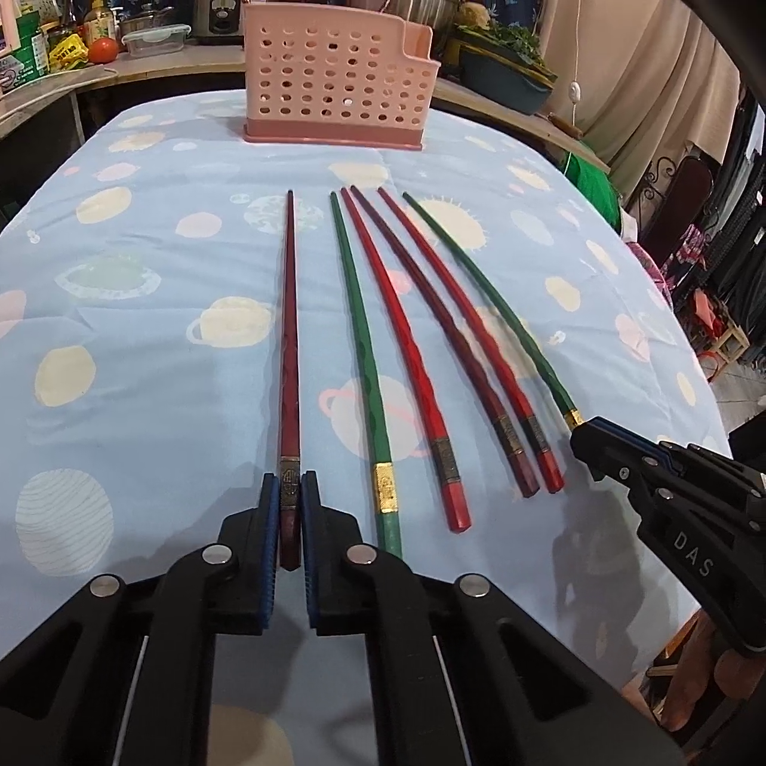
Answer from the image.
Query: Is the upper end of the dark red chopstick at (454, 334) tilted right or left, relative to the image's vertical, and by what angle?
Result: 30° left
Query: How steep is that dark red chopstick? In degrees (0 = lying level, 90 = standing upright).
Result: 0°
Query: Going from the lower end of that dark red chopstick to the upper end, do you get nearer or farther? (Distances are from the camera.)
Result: farther
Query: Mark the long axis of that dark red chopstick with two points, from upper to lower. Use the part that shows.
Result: (351, 186) and (532, 495)
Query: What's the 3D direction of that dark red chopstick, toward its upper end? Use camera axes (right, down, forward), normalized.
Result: x=-0.37, y=-0.83, z=0.41
